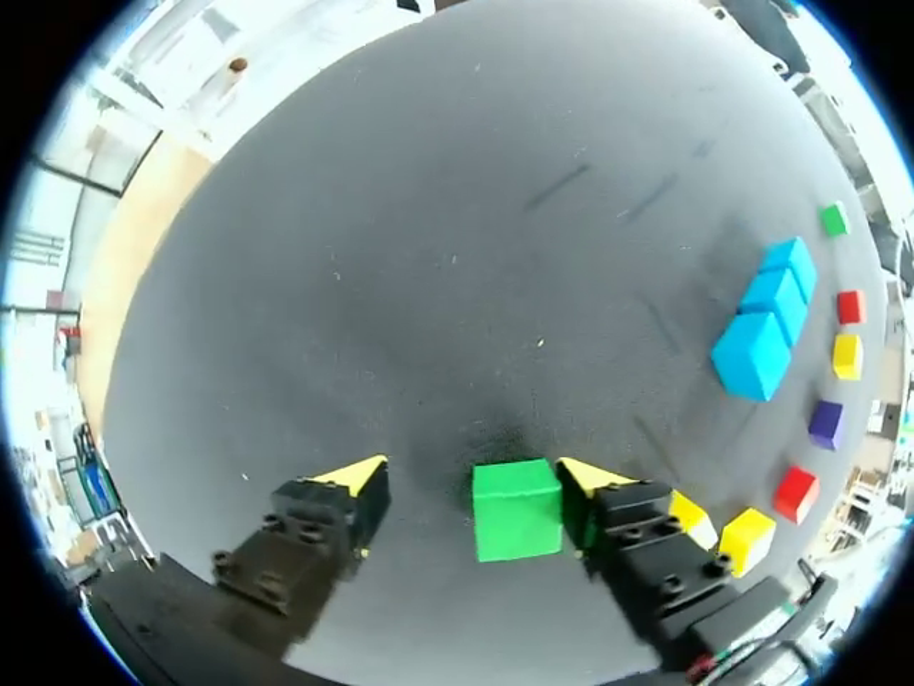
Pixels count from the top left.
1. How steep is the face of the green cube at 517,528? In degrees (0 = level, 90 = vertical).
1°
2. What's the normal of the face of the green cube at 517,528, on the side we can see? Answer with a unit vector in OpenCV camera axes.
x=-0.08, y=0.00, z=-1.00
